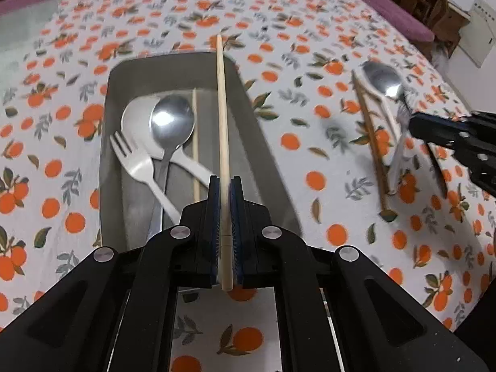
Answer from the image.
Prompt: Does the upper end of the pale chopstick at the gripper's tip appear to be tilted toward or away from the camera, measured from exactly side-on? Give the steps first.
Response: Ends: upper <220, 34>; lower <228, 291>
Axis, lower to upper (right, down, forward): [-0.08, -0.93, 0.36]
Result: Away.

